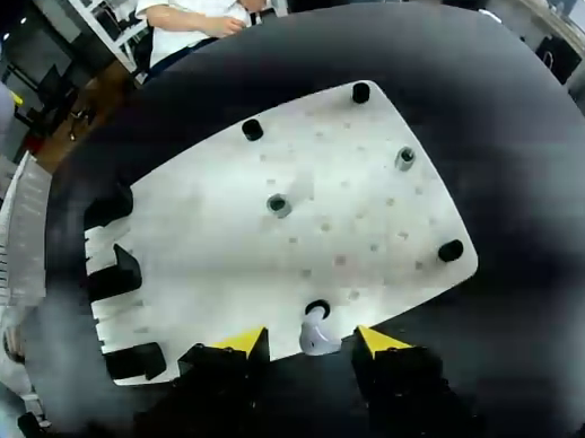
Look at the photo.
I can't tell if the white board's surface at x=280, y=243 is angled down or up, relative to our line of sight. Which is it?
Up.
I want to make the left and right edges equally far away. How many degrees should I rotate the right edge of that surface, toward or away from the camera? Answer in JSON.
{"turn": "away", "degrees": 13}
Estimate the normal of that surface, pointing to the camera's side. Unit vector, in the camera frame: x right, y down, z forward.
(-0.18, -0.28, -0.94)
